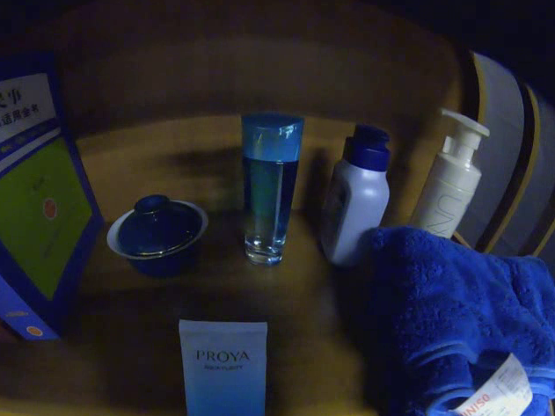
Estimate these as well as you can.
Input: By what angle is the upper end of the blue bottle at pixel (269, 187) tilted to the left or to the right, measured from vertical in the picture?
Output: Right by 6 deg.
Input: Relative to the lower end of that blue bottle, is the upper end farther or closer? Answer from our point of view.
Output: Closer.
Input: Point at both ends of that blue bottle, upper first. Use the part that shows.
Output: (276, 113) and (260, 264)
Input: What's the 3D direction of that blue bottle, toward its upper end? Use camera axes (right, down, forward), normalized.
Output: [0.11, -0.81, -0.57]
